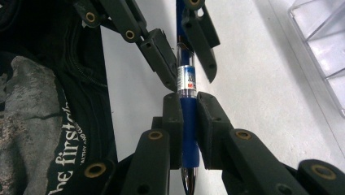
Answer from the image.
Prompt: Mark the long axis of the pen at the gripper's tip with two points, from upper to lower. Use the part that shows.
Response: (179, 0) and (194, 193)

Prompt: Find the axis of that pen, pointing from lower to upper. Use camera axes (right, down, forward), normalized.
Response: x=-0.06, y=-0.98, z=0.19

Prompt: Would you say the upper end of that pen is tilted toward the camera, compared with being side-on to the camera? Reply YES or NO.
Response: NO

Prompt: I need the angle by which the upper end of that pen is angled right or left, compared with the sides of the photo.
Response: left by 4 degrees

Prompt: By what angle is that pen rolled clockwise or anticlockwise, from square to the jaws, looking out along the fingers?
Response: anticlockwise by 4 degrees

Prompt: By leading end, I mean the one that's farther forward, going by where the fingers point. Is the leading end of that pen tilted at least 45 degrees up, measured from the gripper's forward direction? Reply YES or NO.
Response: YES

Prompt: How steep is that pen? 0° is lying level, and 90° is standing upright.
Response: 3 degrees

